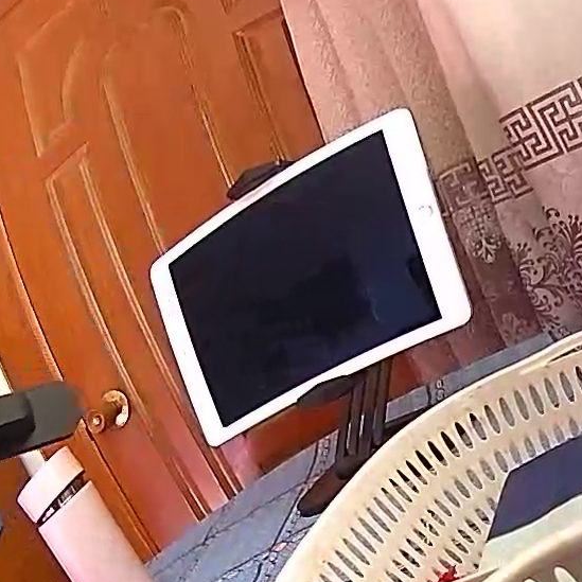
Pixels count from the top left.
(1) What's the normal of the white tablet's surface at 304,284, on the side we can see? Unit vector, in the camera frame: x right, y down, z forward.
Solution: x=-0.52, y=0.03, z=-0.86
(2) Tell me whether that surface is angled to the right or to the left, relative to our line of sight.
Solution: left
